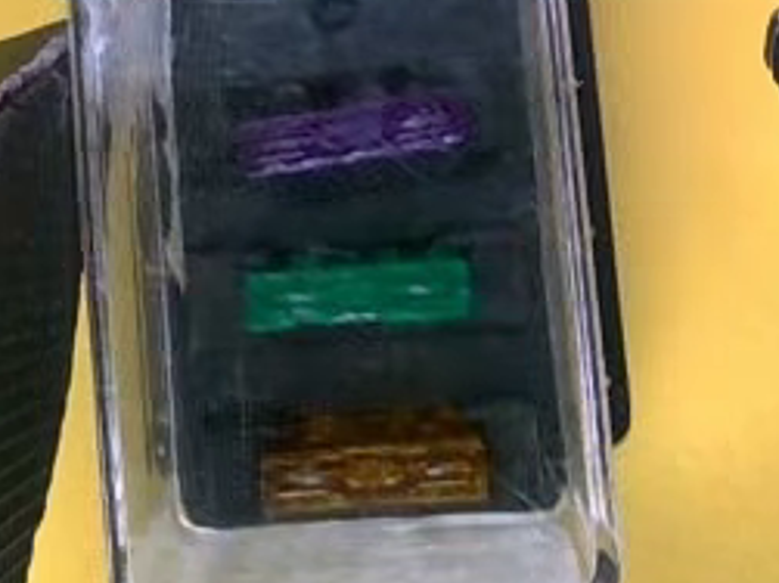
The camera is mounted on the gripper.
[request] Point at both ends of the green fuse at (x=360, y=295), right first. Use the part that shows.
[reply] (x=472, y=286) and (x=248, y=303)
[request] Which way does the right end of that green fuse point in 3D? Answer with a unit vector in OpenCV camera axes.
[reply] (0.99, -0.08, -0.07)
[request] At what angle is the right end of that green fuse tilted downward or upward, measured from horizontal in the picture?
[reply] 4° upward
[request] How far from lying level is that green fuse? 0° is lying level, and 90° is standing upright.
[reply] 4°
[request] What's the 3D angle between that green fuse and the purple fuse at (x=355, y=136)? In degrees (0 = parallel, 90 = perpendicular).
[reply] 5°
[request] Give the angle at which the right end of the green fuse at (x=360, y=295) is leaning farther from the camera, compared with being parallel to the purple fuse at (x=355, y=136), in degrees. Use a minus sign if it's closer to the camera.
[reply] -2
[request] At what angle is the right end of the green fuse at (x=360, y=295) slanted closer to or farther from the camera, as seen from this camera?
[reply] 6° closer to the camera
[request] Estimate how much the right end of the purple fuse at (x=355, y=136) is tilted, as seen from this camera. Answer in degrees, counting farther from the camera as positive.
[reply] -2
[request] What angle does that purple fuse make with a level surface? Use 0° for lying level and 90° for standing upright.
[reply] 0°
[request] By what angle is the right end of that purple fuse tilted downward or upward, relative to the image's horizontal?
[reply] 9° upward
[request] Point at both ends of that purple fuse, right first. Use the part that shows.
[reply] (x=473, y=116) and (x=237, y=155)
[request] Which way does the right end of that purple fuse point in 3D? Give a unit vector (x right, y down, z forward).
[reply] (0.99, -0.16, -0.03)
